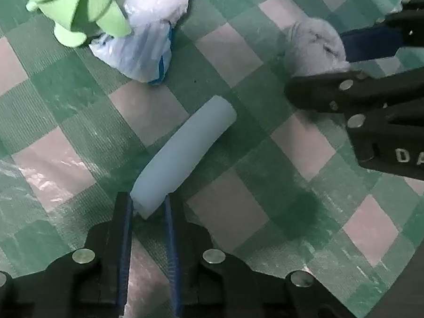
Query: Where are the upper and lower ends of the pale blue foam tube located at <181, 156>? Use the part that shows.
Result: <226, 100> and <134, 210>
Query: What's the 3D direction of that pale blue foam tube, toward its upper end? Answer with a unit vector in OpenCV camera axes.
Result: x=0.56, y=-0.72, z=0.41
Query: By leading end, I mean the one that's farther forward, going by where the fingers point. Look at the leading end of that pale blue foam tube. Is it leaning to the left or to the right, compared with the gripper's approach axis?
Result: Right.
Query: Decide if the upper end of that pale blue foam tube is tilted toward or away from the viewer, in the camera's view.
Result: Away.
